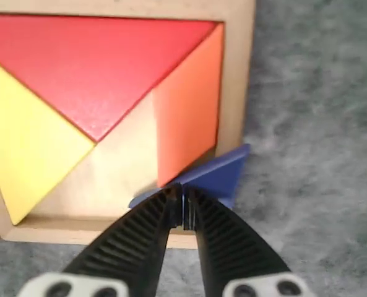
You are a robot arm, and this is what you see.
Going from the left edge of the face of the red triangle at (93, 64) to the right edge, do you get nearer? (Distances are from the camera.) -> Yes.
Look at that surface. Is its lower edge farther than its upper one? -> Yes.
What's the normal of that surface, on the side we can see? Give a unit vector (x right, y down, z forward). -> x=-0.10, y=0.45, z=-0.89
